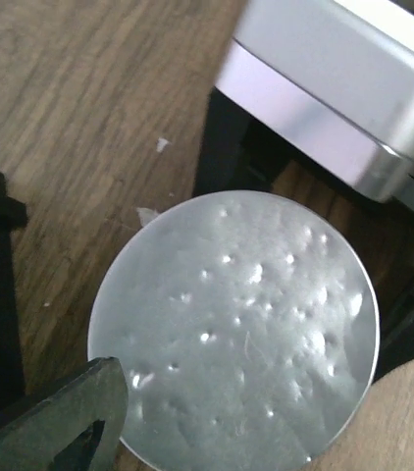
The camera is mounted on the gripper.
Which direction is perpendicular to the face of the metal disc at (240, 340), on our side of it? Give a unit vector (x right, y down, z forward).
[-0.19, -0.34, -0.92]
